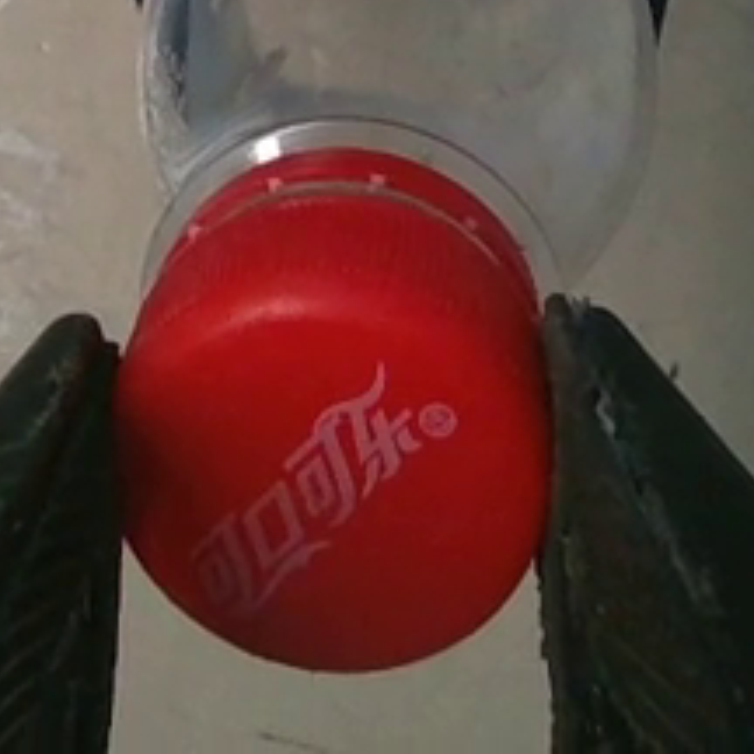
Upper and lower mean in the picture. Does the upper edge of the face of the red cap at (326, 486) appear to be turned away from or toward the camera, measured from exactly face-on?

Toward the camera.

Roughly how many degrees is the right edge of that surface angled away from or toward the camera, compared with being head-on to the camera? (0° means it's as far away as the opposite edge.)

Toward the camera by 4°.

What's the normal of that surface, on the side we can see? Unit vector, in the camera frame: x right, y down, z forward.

x=-0.02, y=0.57, z=-0.82

